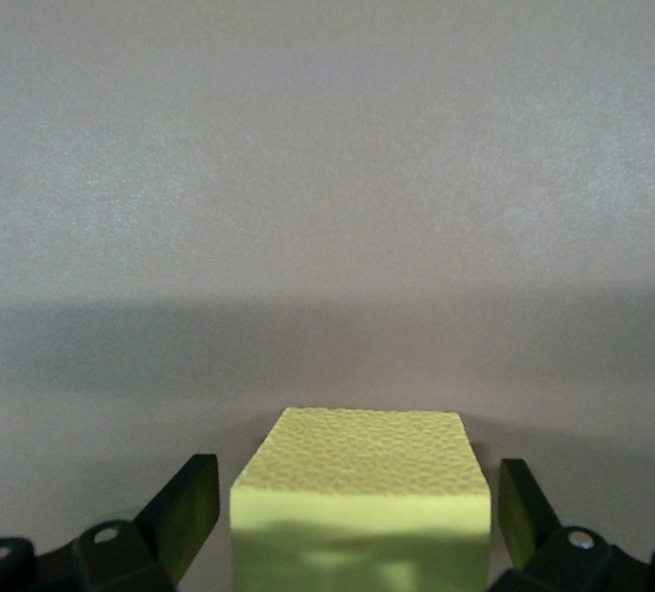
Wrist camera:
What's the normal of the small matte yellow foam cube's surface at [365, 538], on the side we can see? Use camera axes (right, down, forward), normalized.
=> x=-0.13, y=0.06, z=-0.99
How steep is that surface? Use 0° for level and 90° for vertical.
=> 2°
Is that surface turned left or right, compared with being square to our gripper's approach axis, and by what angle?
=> 0°
